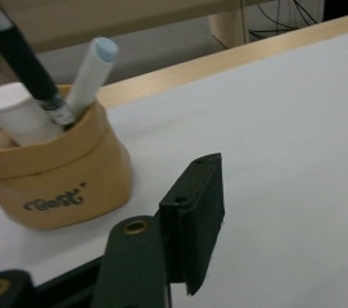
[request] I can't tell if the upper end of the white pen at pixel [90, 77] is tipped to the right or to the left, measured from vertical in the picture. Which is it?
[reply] Right.
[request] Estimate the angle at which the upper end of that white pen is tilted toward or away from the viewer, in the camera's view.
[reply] 42 degrees toward.
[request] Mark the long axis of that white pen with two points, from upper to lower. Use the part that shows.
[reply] [110, 40] and [70, 115]
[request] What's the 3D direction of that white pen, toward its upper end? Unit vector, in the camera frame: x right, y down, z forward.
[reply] [0.48, -0.52, -0.70]
